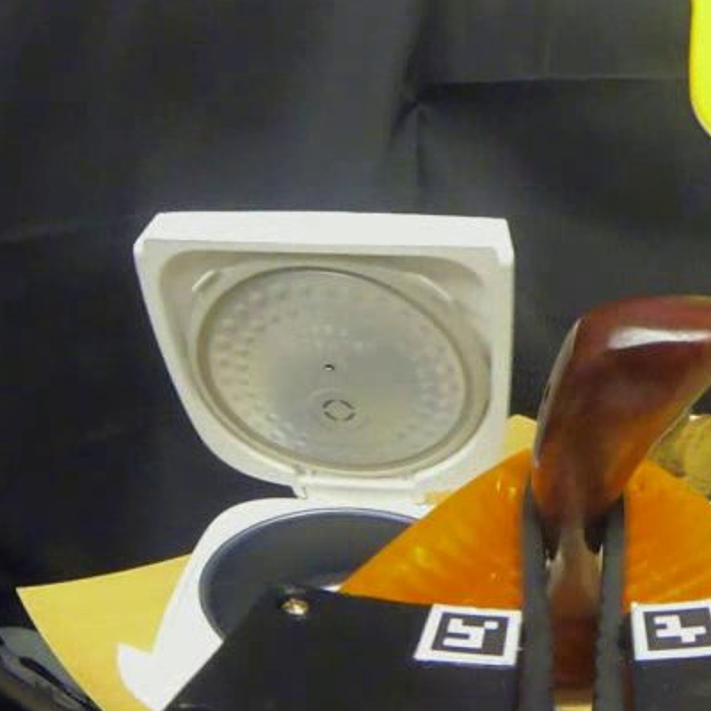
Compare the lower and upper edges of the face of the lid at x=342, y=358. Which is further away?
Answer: the lower edge
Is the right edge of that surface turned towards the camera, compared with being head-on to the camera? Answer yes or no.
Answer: yes
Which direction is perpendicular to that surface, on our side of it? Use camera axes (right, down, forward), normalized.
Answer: x=-0.17, y=0.54, z=-0.83
